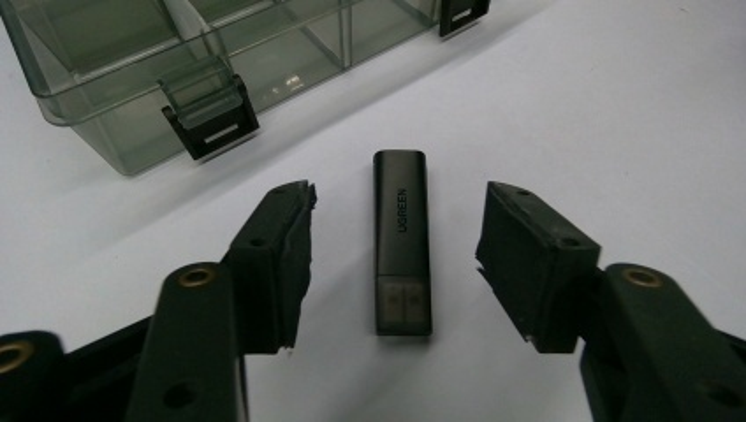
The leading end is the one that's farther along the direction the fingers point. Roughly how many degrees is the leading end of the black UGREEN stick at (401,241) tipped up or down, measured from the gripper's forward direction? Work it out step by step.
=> Ends: upper (400,149); lower (402,336)
Axis, lower to upper (right, down, forward): [0.02, -0.91, 0.42]
Fingers: [0.00, -0.30, 0.95]
Result: 48° up
